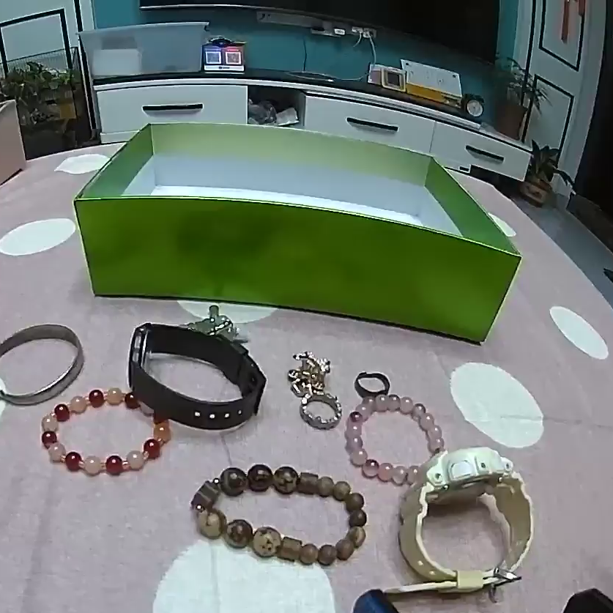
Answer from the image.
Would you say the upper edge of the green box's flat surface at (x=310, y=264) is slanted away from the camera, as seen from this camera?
No.

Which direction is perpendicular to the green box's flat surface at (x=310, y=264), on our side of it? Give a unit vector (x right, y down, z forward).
x=0.02, y=0.59, z=-0.81

